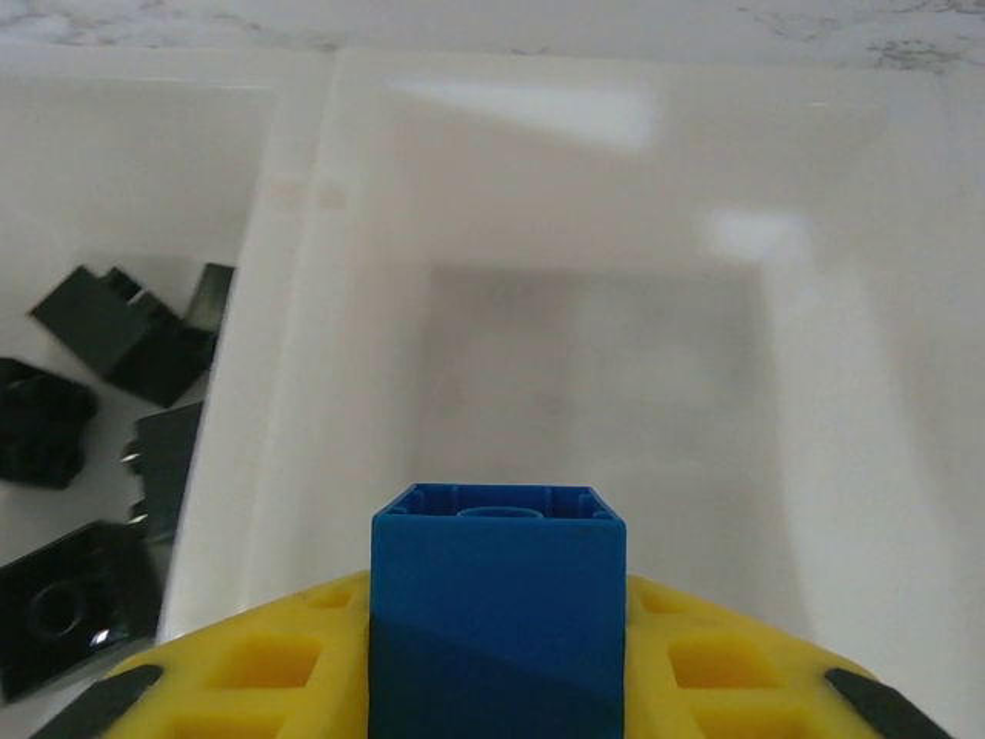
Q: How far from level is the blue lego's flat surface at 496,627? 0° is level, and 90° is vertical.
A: 14 degrees
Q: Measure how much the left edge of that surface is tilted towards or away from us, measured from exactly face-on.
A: away by 1 degree
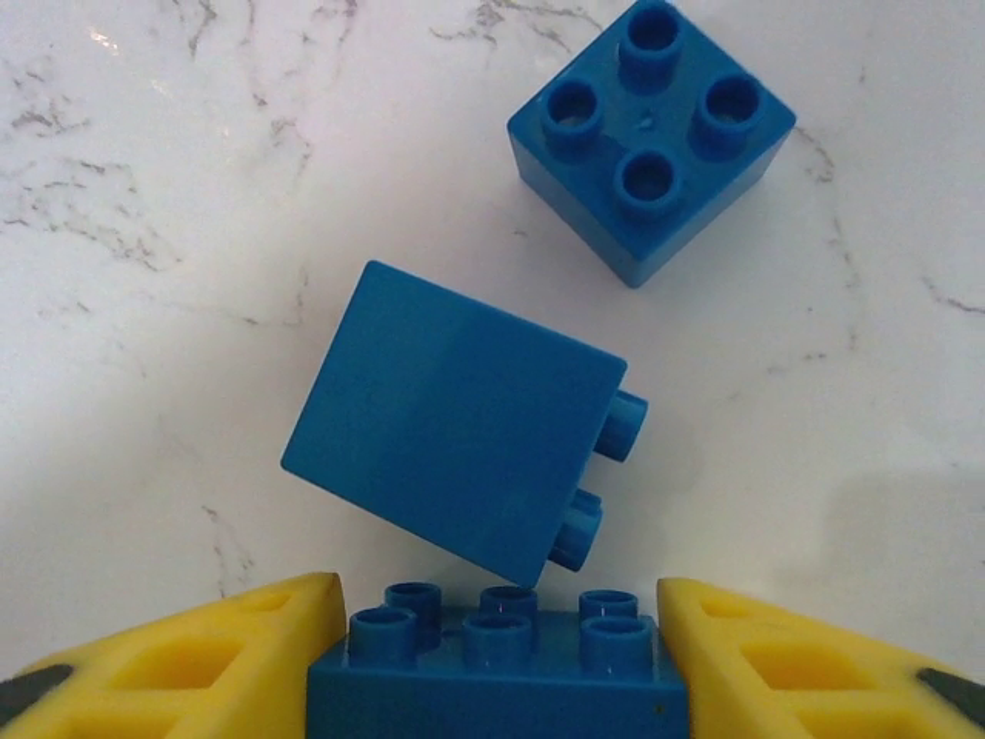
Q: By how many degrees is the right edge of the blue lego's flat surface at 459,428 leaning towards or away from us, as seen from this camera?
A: towards by 12 degrees
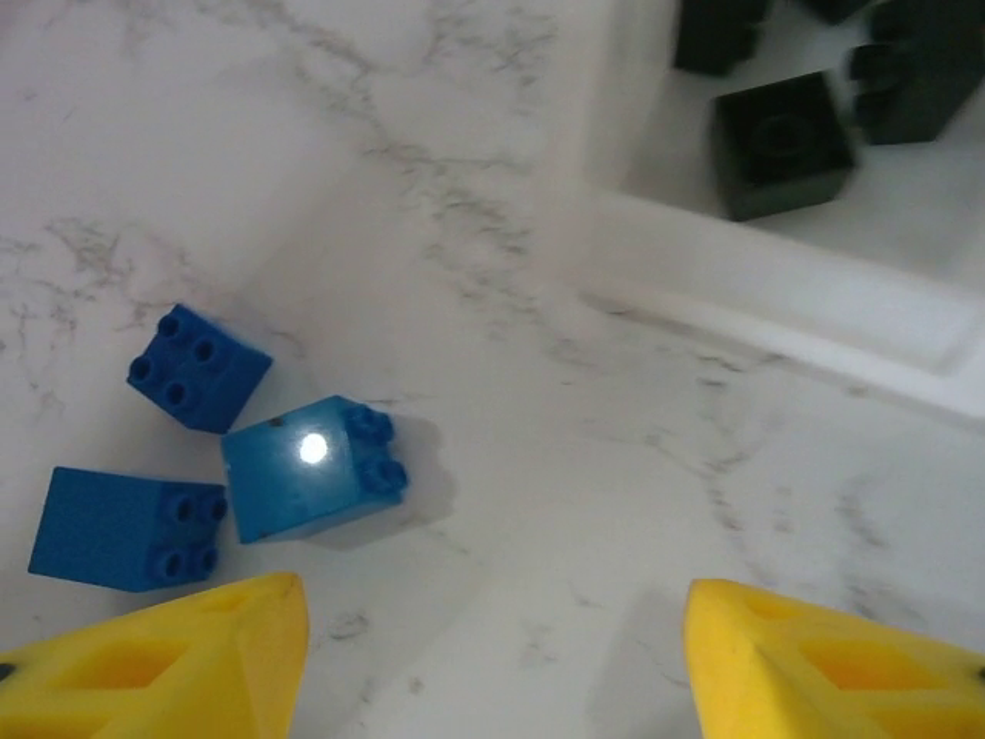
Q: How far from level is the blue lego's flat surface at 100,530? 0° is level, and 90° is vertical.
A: 1 degree
